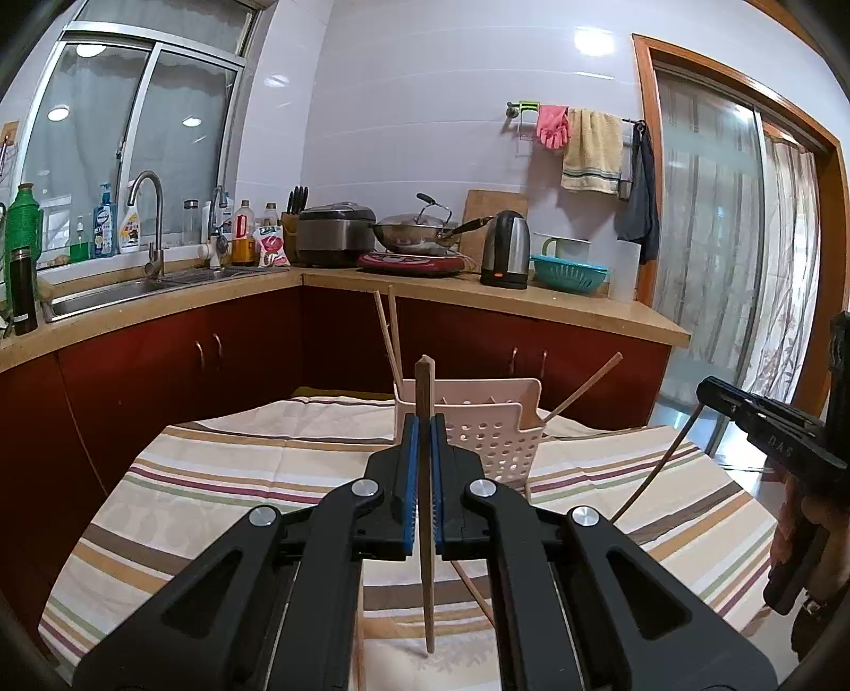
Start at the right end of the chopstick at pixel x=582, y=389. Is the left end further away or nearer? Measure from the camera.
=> further away
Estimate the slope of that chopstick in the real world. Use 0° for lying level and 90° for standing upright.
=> 56°
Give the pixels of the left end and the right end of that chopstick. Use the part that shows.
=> x=542, y=423 and x=621, y=354
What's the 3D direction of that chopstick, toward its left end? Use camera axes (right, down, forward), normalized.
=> x=-0.57, y=0.67, z=0.47
